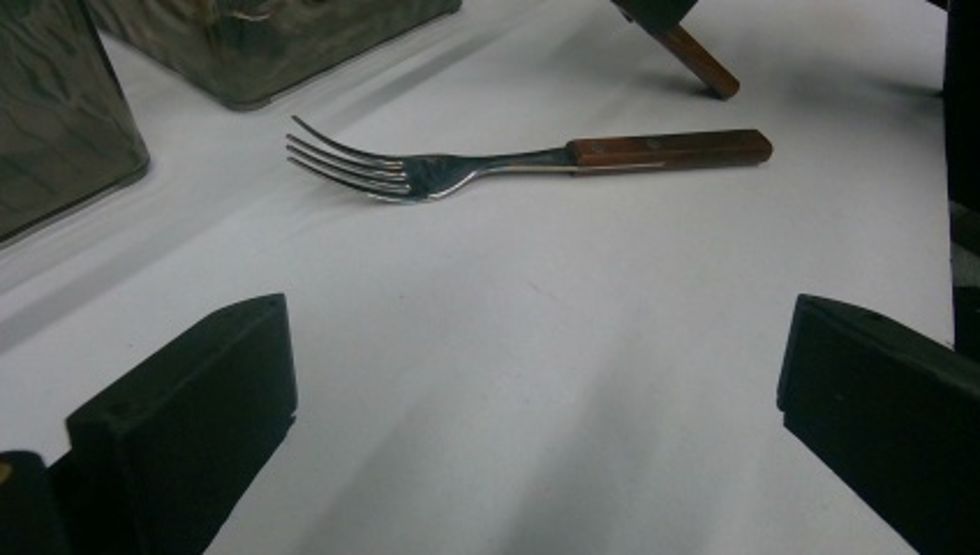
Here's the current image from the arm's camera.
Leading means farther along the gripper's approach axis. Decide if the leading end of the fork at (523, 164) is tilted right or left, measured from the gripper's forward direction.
right
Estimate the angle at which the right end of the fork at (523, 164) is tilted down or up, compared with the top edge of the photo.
5° up
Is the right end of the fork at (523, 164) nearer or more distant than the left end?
more distant
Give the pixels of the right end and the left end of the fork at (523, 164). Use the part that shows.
(771, 142) and (293, 186)
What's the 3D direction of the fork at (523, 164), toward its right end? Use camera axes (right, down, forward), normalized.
x=0.96, y=-0.14, z=0.24
